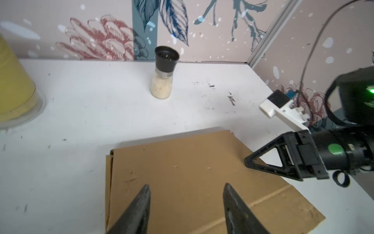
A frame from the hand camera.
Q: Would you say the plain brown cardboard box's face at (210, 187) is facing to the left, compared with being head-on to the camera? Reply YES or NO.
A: NO
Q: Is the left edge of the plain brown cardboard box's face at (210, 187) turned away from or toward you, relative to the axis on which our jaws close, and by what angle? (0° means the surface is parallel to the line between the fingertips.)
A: toward by 7 degrees
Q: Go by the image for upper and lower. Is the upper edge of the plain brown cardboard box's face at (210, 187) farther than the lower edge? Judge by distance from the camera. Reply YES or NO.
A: YES
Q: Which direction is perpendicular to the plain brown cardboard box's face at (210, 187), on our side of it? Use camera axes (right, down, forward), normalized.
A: [0.12, -0.88, -0.46]
